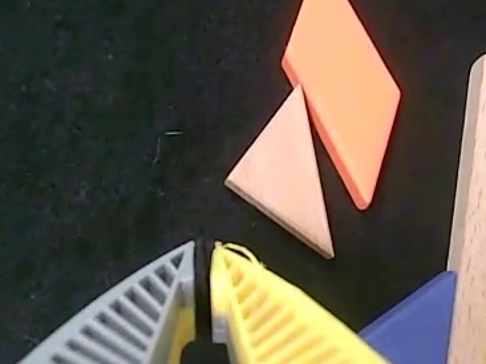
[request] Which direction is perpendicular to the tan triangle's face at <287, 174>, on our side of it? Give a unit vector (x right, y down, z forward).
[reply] x=0.16, y=-0.19, z=-0.97
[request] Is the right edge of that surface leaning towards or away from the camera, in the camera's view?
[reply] Away.
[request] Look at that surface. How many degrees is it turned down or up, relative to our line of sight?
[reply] Up by 12 degrees.
